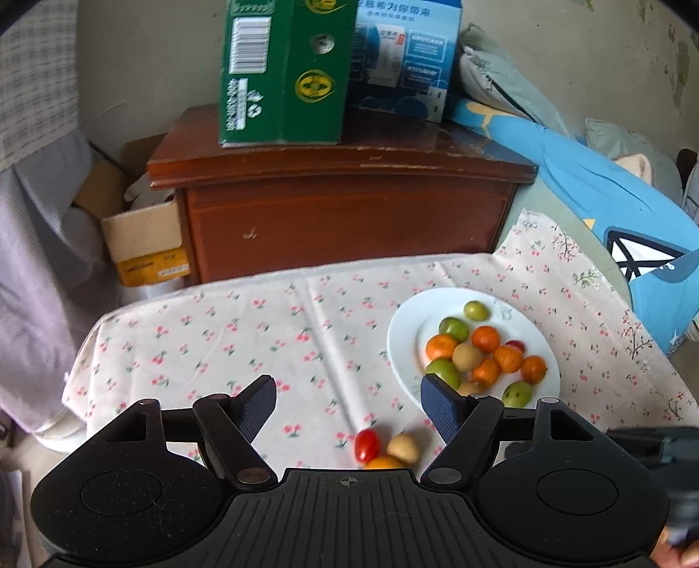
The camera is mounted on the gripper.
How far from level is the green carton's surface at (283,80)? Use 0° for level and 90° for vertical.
87°
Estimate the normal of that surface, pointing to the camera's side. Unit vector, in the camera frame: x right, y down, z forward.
(0.26, 0.62, -0.74)
